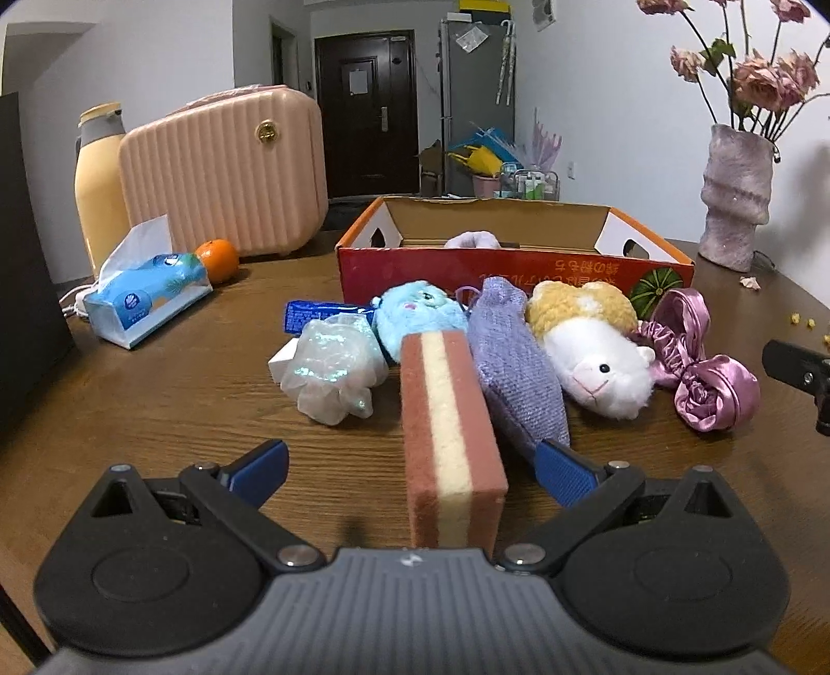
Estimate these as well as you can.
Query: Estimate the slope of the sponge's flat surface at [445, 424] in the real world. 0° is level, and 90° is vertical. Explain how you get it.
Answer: Normal (right, down, forward): [-0.08, -0.83, -0.55]
Up: [-0.03, -0.86, -0.51]
Result: 4 degrees
